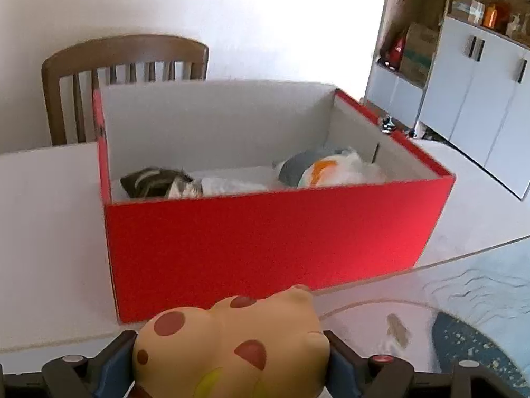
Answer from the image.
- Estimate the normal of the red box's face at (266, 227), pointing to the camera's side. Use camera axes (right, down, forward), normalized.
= [0.36, 0.59, -0.72]
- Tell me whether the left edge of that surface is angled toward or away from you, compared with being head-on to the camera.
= Toward.
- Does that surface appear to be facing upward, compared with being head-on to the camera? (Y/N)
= N
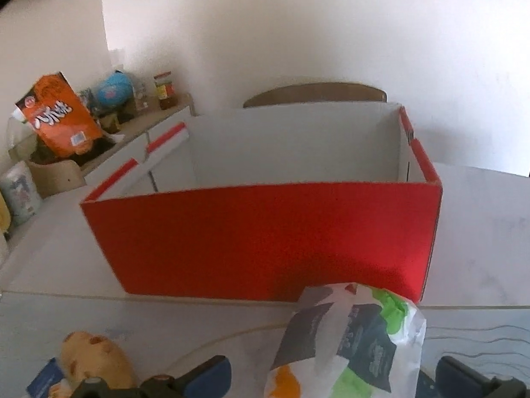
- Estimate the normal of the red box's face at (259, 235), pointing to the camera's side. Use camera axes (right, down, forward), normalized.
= [-0.24, 0.53, -0.81]
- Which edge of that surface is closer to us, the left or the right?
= Right.
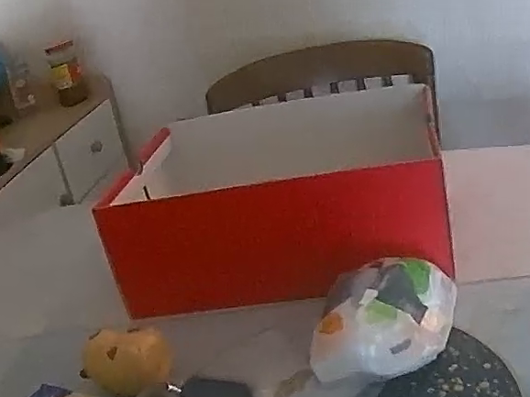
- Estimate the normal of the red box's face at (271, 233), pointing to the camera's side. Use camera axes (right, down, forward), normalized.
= [-0.15, 0.46, -0.88]
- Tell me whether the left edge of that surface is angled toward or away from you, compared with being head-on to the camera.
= Away.
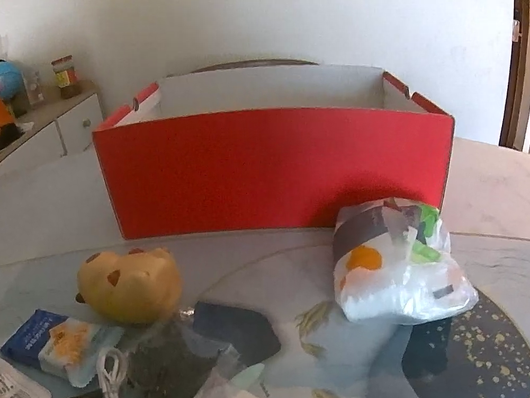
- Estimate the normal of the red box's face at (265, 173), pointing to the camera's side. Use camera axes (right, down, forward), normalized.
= [-0.01, 0.50, -0.86]
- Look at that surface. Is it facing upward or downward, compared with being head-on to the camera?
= Down.
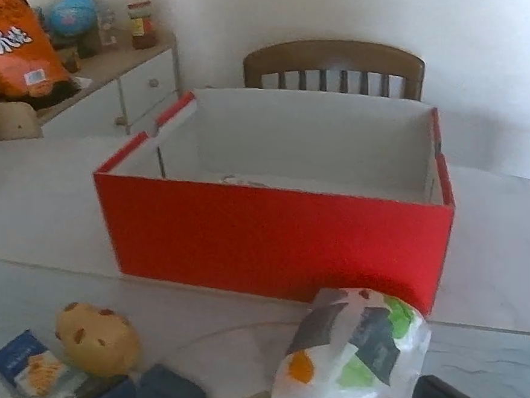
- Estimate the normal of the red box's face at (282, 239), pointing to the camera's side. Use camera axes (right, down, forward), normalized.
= [-0.26, 0.55, -0.79]
